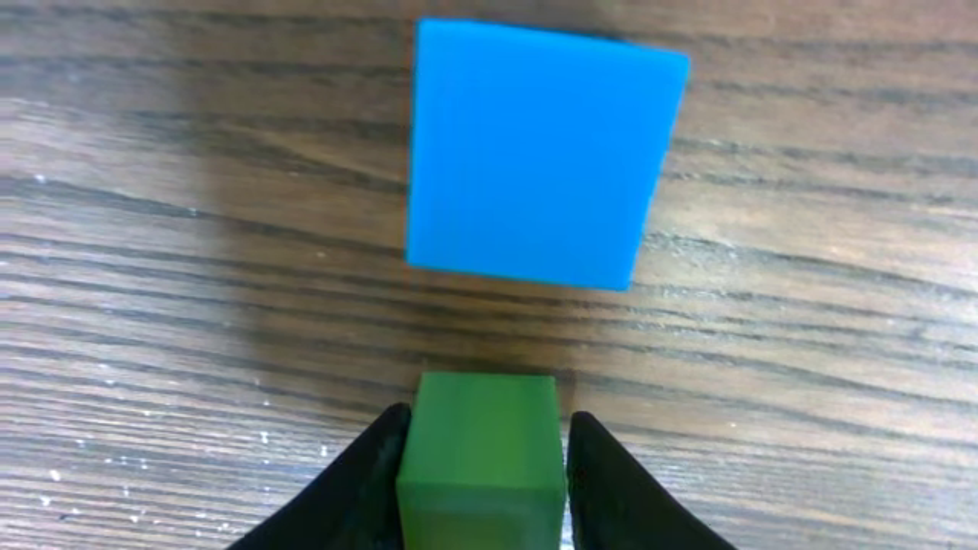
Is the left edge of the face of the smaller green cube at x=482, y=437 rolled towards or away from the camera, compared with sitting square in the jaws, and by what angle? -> 0°.
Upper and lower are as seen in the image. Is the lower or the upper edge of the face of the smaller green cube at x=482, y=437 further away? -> Upper.
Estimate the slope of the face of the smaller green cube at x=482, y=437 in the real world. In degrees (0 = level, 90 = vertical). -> 85°.
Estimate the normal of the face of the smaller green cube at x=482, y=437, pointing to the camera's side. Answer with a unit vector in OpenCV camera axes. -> x=0.03, y=-0.85, z=-0.52
